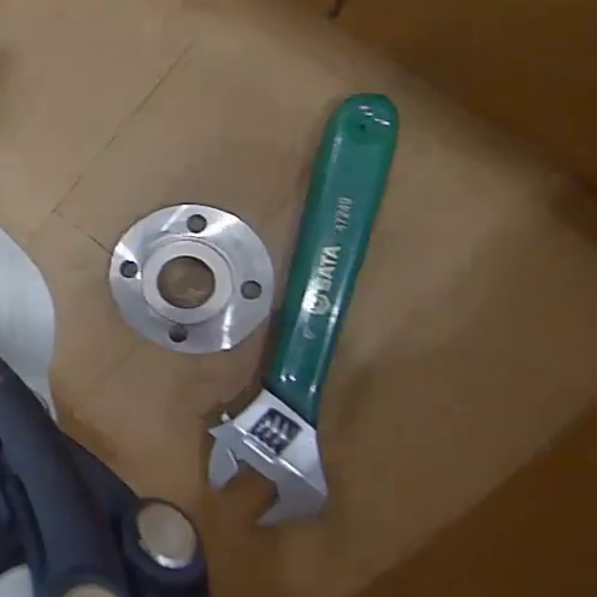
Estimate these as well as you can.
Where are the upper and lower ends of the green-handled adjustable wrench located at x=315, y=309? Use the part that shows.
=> x=371, y=93 and x=252, y=519
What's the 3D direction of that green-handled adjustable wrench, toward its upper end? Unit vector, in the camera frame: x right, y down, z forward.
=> x=0.25, y=-0.96, z=-0.12
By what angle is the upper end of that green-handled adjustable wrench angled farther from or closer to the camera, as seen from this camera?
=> 8 deg closer
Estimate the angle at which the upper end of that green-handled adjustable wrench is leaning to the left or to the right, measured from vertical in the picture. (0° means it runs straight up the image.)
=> 16 deg right
